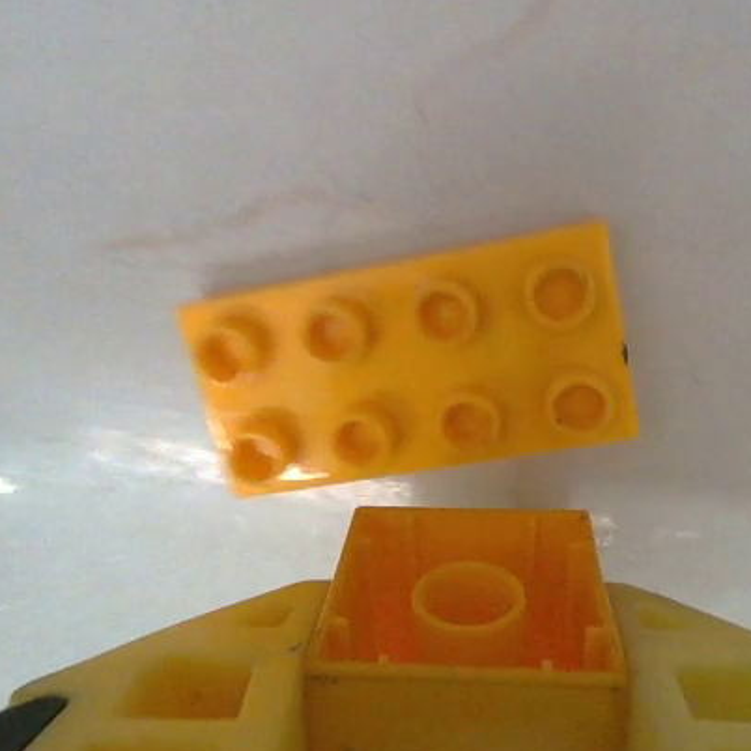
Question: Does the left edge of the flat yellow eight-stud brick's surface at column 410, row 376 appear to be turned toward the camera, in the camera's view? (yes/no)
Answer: No

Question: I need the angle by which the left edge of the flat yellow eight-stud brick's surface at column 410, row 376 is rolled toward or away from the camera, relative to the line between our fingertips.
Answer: Away by 6 degrees

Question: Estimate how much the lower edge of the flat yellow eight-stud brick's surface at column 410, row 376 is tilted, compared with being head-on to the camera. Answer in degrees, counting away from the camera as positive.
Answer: 16

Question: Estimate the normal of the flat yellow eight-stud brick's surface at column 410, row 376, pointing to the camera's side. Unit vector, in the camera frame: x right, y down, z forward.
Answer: [-0.22, 0.27, -0.94]

